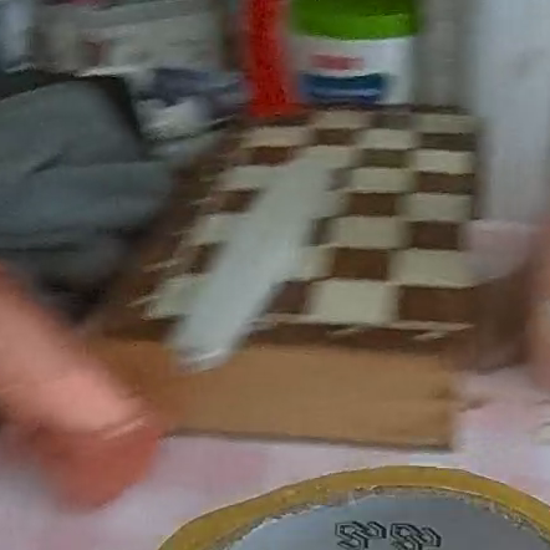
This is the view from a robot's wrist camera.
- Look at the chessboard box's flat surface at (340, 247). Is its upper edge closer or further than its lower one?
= Further.
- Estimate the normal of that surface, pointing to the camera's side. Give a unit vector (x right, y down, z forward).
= x=-0.02, y=-0.87, z=-0.49
